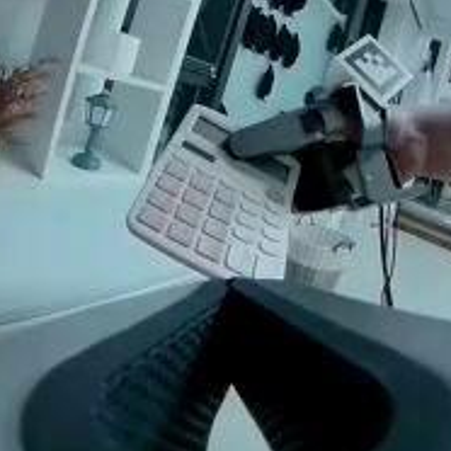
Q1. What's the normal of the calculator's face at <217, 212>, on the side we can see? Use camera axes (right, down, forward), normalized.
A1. (0.44, -0.46, -0.77)

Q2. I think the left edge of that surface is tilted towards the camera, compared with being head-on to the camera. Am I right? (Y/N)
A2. Y

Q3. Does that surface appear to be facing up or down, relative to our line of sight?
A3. Up

